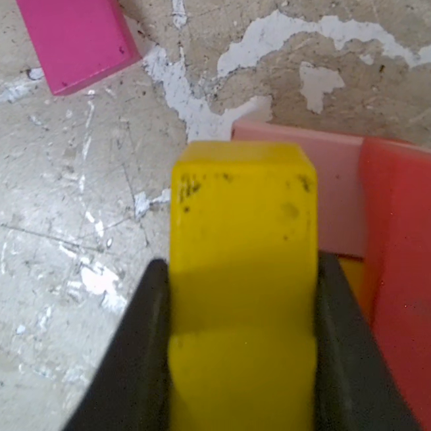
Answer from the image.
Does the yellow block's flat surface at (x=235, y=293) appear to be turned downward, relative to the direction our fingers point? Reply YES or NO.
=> NO
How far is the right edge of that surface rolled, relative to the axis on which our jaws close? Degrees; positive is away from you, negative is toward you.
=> 1
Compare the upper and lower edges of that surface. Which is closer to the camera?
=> the upper edge
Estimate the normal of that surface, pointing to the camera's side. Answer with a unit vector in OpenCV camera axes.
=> [-0.02, 0.19, -0.98]
